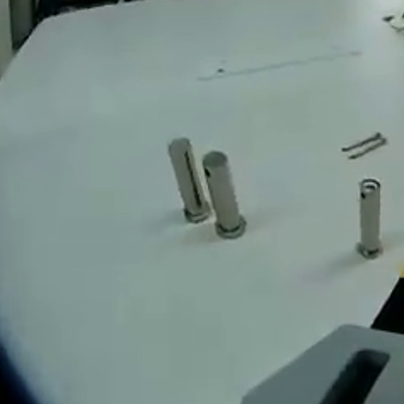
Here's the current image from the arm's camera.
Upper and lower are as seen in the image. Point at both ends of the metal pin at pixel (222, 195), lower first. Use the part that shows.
(234, 238) and (213, 152)
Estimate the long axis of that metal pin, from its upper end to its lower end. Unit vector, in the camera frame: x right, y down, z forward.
[0.21, 0.75, 0.63]
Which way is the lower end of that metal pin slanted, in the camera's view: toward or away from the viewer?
away from the viewer
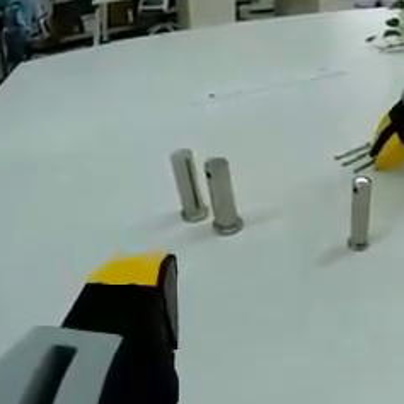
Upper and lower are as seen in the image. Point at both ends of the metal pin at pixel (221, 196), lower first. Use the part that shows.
(229, 234) and (215, 157)
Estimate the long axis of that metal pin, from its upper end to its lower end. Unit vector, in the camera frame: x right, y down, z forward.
[0.17, 0.80, 0.58]
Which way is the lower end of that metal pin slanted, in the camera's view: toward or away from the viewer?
away from the viewer
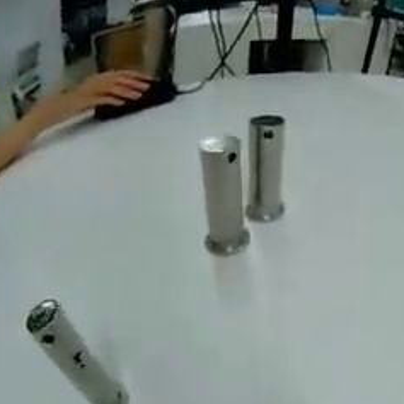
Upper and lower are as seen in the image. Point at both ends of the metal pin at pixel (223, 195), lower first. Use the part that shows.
(229, 255) and (220, 136)
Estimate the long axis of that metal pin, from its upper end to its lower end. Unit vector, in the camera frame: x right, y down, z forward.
[0.14, 0.83, 0.54]
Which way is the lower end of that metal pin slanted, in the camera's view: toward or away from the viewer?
away from the viewer
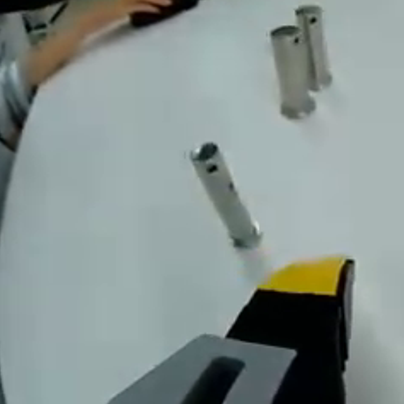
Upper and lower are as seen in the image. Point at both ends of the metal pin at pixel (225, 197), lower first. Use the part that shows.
(252, 246) and (201, 145)
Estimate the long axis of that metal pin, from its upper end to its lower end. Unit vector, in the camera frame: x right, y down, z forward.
[0.36, 0.62, 0.69]
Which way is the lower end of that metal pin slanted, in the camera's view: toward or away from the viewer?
away from the viewer
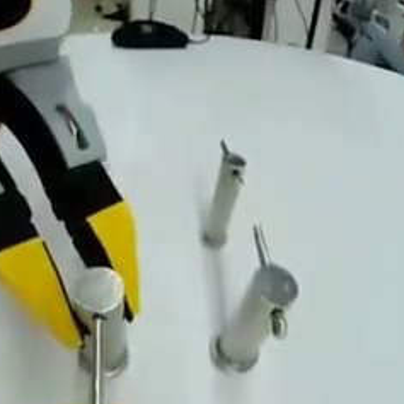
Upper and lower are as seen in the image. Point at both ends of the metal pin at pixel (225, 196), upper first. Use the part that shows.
(237, 145) and (210, 247)
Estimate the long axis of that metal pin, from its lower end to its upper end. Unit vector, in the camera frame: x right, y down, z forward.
[0.17, -0.74, -0.65]
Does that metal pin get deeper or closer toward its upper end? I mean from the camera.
closer
